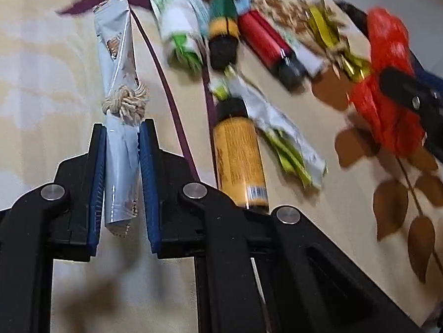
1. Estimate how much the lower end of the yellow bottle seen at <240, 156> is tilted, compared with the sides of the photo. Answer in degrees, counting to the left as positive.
-9
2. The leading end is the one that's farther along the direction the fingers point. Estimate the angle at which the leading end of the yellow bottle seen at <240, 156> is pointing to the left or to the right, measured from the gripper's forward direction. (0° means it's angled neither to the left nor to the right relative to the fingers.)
6 degrees to the right.
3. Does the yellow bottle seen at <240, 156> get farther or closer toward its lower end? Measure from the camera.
Closer.
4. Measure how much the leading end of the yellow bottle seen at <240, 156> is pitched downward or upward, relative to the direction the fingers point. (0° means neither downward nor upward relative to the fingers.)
26 degrees upward.
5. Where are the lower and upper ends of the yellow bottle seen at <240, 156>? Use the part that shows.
<248, 216> and <229, 97>
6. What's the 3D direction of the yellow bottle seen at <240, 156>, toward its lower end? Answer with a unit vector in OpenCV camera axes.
x=0.12, y=0.88, z=-0.47
